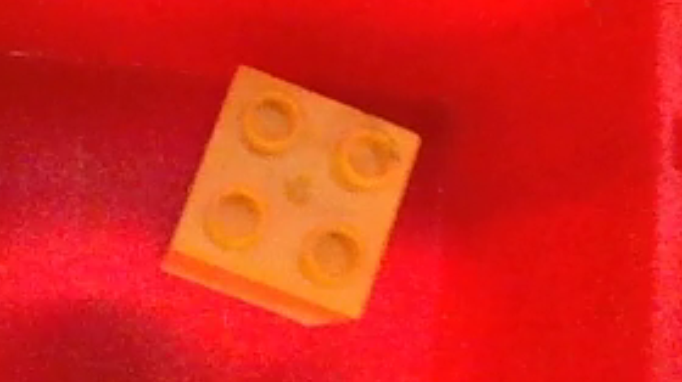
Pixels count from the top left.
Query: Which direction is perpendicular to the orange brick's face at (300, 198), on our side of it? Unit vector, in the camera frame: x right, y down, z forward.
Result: x=0.20, y=-0.15, z=-0.97
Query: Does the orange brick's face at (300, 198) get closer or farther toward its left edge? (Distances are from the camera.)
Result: Closer
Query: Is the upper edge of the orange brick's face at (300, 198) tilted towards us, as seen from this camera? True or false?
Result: False
